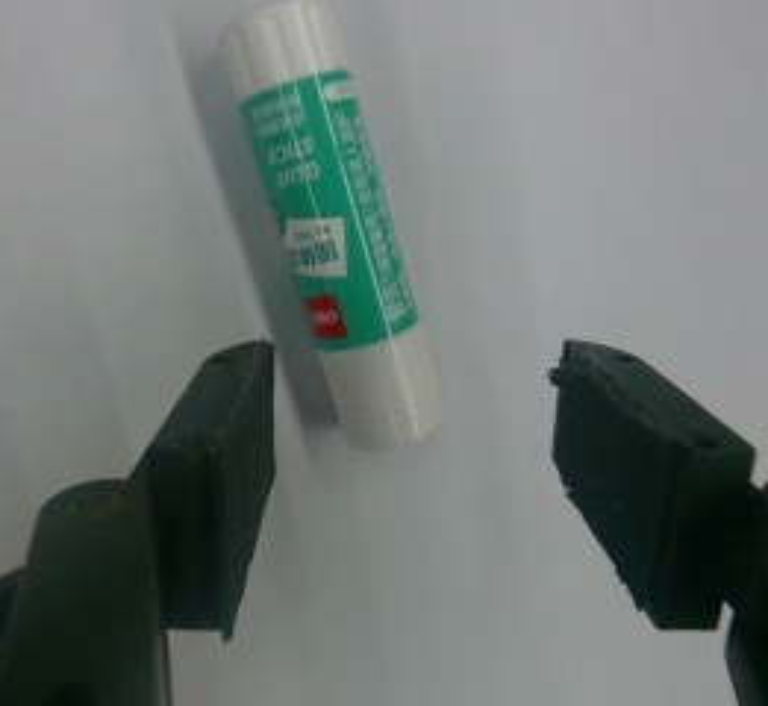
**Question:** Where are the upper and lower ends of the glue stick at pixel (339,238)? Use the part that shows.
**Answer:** (275,6) and (396,445)

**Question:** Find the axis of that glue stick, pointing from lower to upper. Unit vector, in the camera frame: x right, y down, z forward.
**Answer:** (-0.25, -0.93, -0.27)

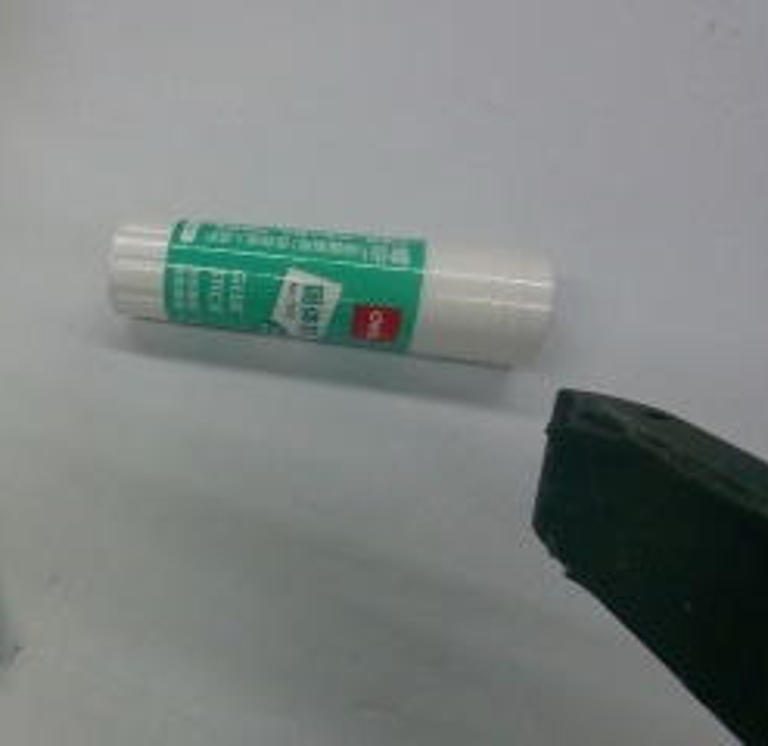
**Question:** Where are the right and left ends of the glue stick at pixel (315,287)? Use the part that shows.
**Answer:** (548,314) and (110,264)

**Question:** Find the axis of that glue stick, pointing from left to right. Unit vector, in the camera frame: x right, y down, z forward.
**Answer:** (0.99, 0.15, 0.07)

